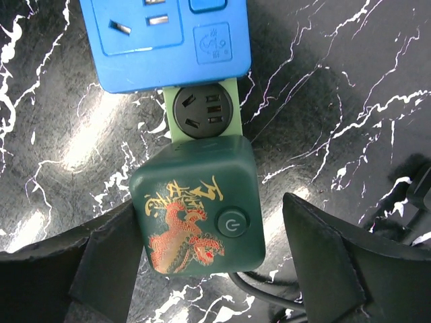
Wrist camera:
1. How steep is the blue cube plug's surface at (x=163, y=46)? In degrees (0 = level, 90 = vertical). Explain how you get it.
Normal (right, down, forward): [-0.05, 0.32, -0.95]
Up: [-0.05, 0.28, -0.96]
Result: 3°
